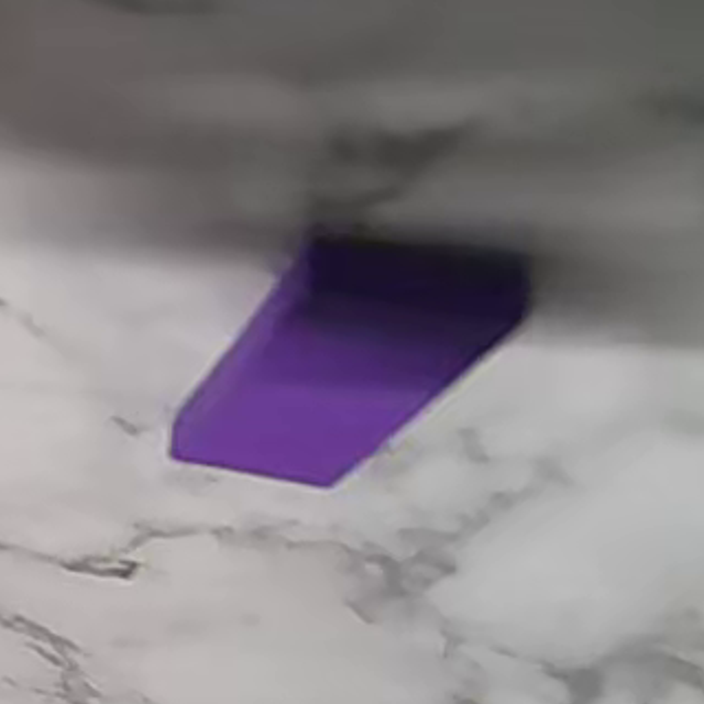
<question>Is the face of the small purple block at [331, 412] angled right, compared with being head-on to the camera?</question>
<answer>nope</answer>
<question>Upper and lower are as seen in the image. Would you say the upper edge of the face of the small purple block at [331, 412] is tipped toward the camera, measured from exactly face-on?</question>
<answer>yep</answer>
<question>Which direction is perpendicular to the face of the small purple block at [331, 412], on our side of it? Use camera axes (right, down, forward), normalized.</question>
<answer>x=-0.09, y=0.84, z=-0.54</answer>
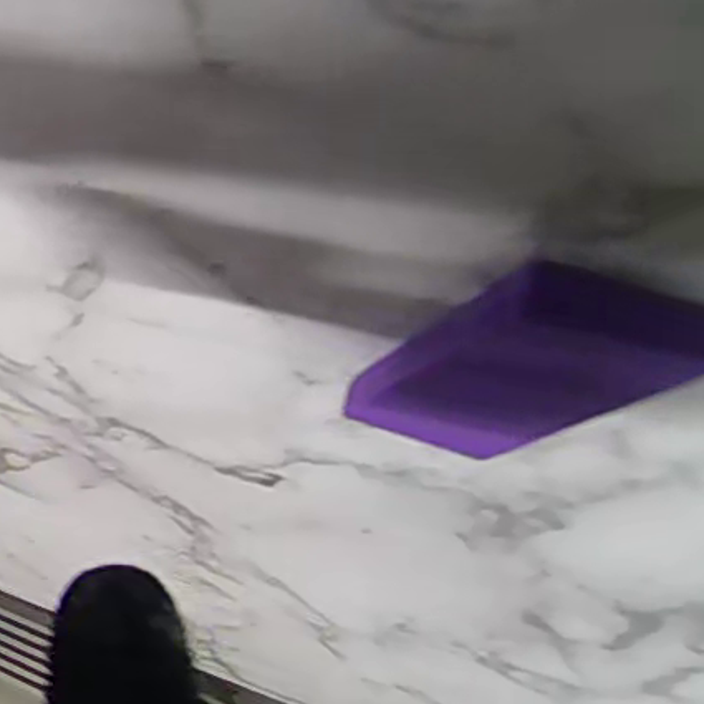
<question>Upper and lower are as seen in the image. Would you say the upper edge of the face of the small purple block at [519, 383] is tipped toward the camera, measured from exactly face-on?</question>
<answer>yep</answer>
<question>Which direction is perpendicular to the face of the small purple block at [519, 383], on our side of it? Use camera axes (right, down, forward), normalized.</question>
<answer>x=-0.23, y=0.85, z=-0.47</answer>
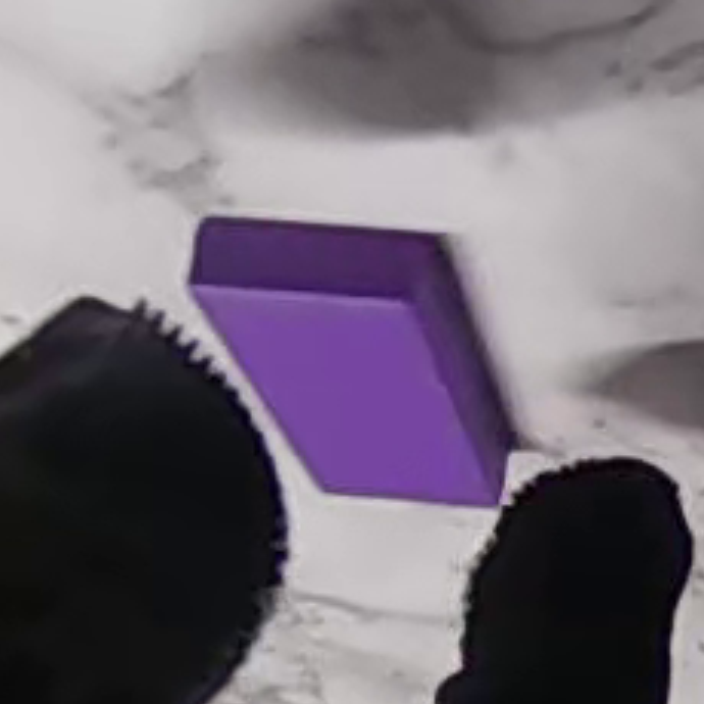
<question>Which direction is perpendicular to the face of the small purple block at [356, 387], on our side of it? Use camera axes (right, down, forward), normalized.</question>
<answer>x=-0.24, y=0.86, z=-0.44</answer>
